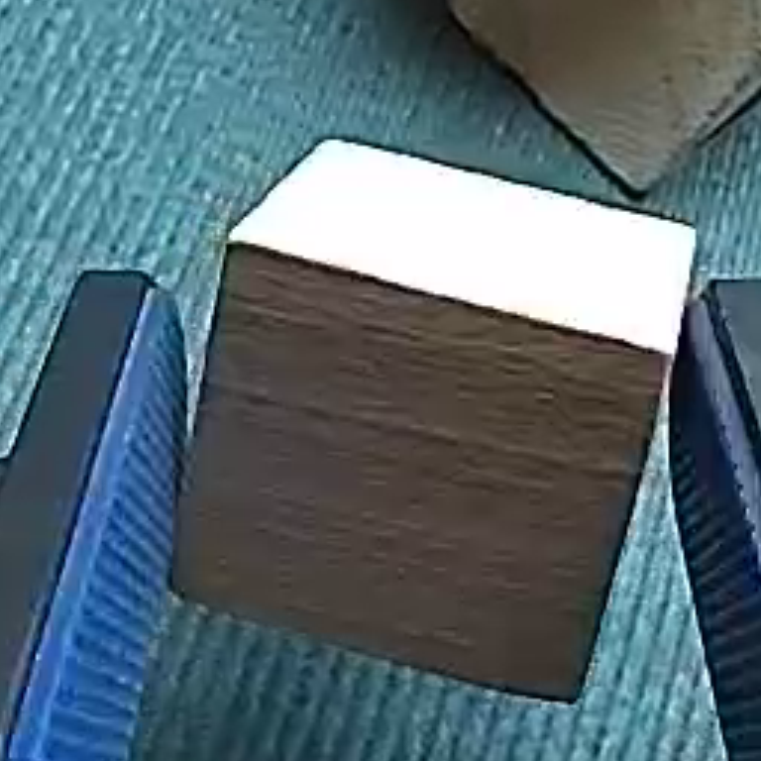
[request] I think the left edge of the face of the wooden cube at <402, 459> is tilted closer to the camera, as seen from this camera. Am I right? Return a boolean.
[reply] False
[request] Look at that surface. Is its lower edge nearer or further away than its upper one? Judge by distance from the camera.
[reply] Further away.
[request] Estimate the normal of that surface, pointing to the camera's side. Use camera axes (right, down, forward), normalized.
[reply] x=-0.22, y=0.37, z=-0.91
